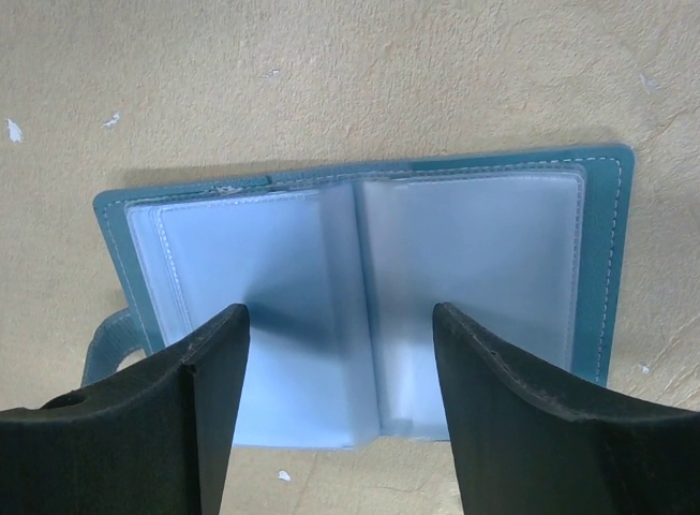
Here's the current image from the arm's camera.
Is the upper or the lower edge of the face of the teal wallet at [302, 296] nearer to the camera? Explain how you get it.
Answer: Normal (right, down, forward): (-0.09, 0.34, -0.93)
Result: The upper edge
